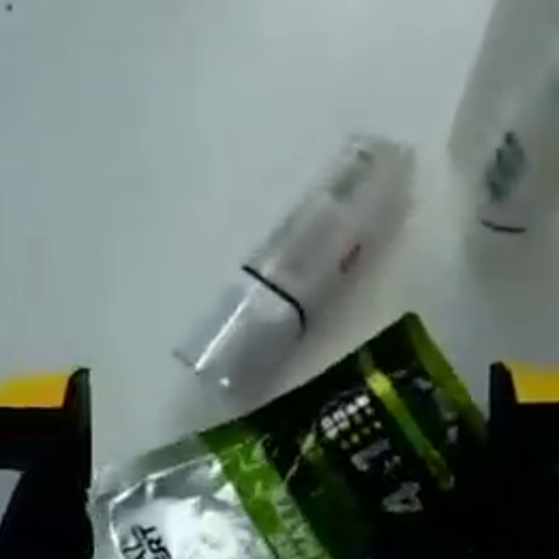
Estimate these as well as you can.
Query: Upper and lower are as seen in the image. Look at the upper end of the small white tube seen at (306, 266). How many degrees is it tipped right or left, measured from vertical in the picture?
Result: 39 deg right.
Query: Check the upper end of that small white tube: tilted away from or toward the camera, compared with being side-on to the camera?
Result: Away.
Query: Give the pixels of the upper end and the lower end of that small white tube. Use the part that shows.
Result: (402, 142) and (206, 385)
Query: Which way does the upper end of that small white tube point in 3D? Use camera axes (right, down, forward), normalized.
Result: x=0.62, y=-0.75, z=0.22
